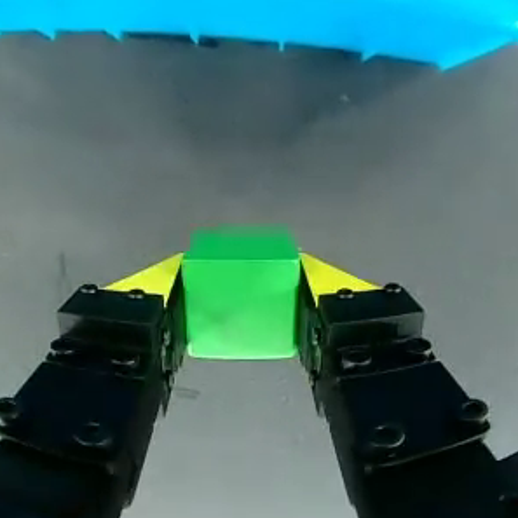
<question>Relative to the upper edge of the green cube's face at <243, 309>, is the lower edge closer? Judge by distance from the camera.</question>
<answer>no</answer>
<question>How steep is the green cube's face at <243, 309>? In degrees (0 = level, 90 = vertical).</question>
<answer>5 deg</answer>
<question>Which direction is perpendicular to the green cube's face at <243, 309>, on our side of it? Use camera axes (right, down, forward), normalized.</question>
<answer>[0.04, 0.39, -0.92]</answer>
